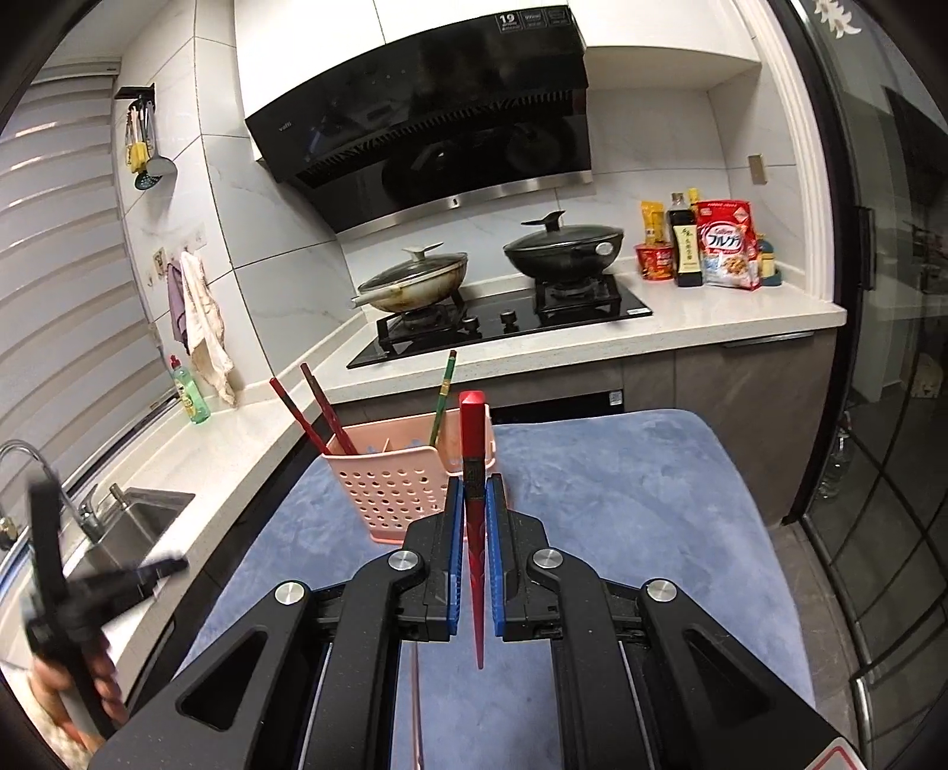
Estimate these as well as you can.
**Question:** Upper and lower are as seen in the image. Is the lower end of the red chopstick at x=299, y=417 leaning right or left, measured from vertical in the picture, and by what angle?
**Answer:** Right by 36 deg

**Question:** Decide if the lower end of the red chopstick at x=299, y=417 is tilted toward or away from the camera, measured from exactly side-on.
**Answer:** Away

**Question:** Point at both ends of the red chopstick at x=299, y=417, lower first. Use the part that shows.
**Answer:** x=328, y=455 and x=271, y=378

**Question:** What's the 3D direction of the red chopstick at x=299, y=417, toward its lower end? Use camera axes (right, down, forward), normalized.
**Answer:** x=0.37, y=0.79, z=0.49

